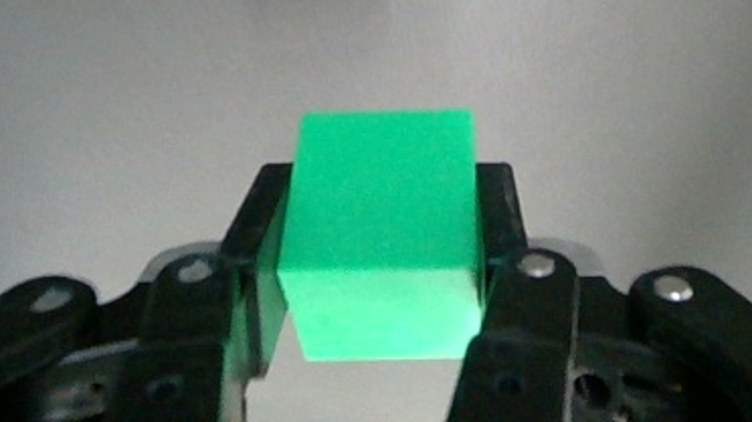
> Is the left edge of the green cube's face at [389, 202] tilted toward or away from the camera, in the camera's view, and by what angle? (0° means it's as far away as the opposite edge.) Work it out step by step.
Normal (right, down, forward): [-0.07, -0.52, -0.85]
Result: away from the camera by 4°
